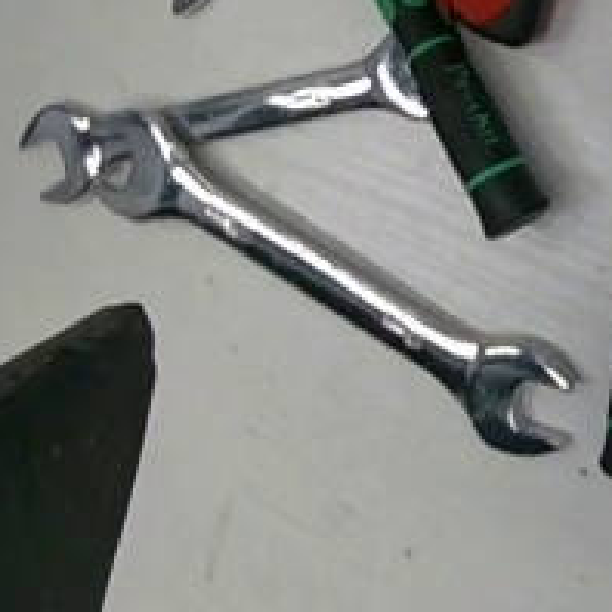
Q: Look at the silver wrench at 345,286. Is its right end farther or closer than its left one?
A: Closer.
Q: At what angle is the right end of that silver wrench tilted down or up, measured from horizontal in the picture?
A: Down by 31 deg.
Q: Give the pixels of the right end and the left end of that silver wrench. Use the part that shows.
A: 576,427 and 107,141
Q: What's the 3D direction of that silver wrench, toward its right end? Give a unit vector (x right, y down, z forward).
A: x=0.77, y=0.49, z=-0.41
